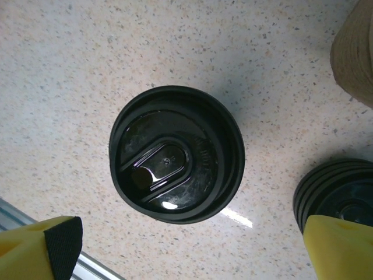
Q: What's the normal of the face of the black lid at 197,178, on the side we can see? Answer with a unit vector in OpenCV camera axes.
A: (-0.28, 0.12, -0.95)
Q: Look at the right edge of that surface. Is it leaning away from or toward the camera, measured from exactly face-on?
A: toward the camera
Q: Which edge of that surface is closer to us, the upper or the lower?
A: the upper edge
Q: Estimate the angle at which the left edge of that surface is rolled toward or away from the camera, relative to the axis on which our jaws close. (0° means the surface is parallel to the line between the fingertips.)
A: 15° away from the camera
